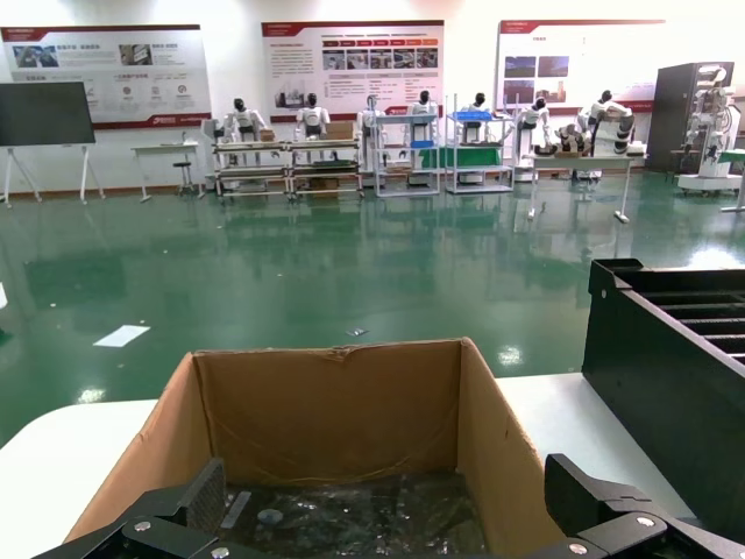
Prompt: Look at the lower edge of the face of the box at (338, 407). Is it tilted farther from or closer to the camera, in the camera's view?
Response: Farther

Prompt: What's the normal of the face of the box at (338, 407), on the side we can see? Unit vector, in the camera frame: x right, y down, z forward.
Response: (0.04, 0.32, -0.95)

